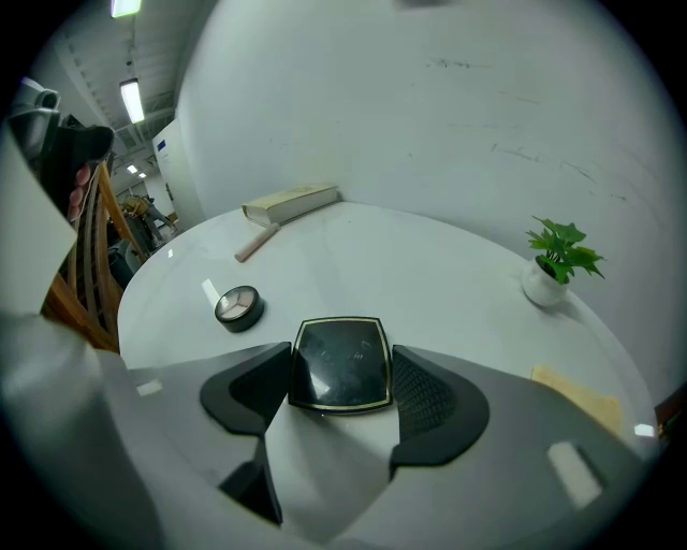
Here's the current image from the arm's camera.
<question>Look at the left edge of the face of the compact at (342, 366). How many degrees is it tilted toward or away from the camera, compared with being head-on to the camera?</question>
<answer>3 degrees away</answer>
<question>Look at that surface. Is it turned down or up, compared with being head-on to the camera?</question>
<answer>Up</answer>
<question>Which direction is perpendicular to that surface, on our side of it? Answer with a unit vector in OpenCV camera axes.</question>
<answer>x=-0.05, y=-0.75, z=-0.66</answer>
